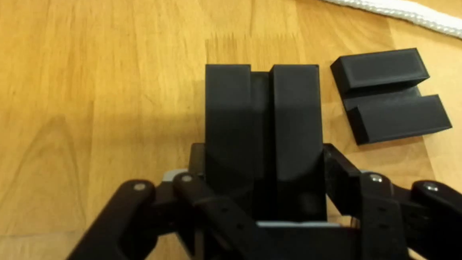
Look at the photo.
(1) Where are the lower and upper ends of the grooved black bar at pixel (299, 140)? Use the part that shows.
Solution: (301, 221) and (297, 63)
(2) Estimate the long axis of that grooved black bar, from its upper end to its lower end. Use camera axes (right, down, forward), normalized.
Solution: x=-0.01, y=1.00, z=-0.10
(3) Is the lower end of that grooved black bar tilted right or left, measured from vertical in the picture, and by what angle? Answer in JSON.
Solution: {"direction": "right", "degrees": 2}
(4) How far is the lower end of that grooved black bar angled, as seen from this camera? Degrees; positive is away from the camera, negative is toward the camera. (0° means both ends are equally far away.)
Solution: -4
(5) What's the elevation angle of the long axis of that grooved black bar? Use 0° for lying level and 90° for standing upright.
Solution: 11°
